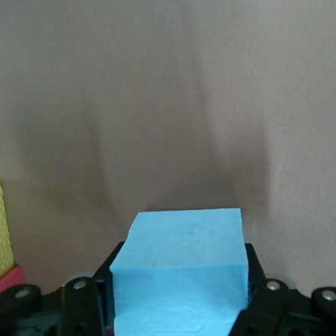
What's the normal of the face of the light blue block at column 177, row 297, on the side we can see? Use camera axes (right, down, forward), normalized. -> x=-0.15, y=0.16, z=-0.97
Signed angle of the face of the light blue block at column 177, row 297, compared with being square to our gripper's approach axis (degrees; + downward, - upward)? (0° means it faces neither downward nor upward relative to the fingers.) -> 2
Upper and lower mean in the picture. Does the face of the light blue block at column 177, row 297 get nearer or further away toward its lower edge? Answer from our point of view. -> further away
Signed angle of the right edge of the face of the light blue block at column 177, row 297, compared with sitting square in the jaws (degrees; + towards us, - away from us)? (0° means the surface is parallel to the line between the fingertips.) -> 2
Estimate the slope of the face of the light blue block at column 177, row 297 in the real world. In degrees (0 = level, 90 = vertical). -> 4°
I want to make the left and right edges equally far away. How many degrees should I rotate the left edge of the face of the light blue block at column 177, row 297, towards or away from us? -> turn it 8° towards us
